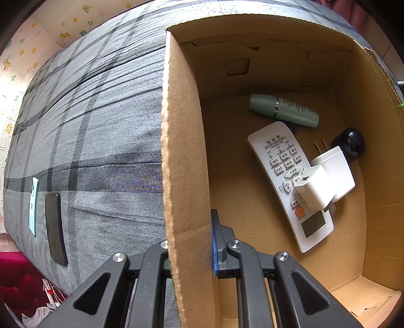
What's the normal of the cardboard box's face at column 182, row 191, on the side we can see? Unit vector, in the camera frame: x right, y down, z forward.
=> x=0.90, y=-0.20, z=-0.39
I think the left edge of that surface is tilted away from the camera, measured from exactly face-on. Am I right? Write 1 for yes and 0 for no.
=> 0
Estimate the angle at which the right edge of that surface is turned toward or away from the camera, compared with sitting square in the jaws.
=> 62 deg away from the camera
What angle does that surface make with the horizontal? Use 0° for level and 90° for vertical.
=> 75 deg
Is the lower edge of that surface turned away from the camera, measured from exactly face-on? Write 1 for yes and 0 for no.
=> 0
